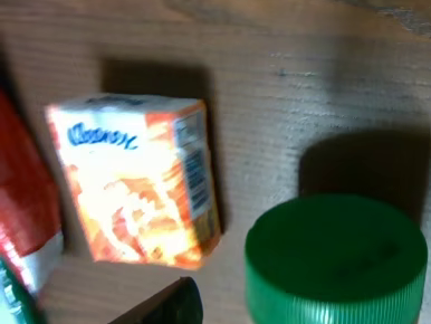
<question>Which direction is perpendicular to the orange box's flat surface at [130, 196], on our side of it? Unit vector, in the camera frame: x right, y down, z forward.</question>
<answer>x=-0.40, y=0.43, z=-0.81</answer>
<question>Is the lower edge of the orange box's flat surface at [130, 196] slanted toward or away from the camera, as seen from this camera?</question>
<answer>Away.</answer>
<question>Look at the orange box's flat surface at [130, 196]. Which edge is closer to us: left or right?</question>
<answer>Right.</answer>
